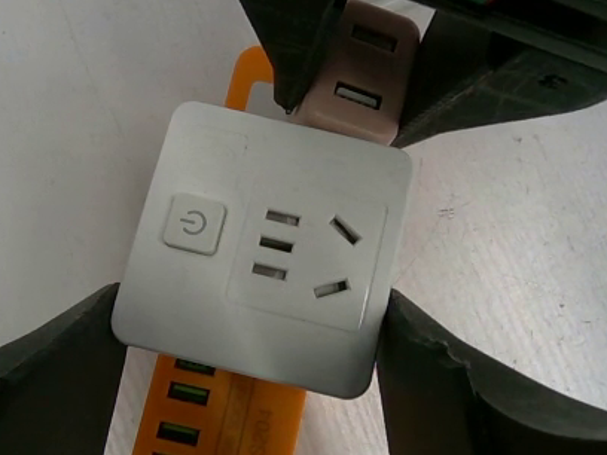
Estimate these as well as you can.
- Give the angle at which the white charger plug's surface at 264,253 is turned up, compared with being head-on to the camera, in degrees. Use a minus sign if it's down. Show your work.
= Normal (right, down, forward): x=0.07, y=-0.21, z=-0.97
Result: 10
